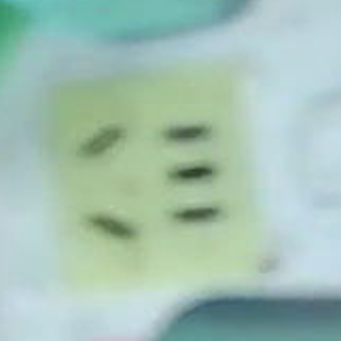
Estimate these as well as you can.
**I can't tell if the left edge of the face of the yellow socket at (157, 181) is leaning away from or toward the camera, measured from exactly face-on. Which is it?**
Away from the camera

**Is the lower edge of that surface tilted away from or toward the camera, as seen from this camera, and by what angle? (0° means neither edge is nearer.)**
2° toward the camera

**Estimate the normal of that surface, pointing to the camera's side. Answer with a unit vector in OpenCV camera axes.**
x=-0.33, y=-0.04, z=-0.94

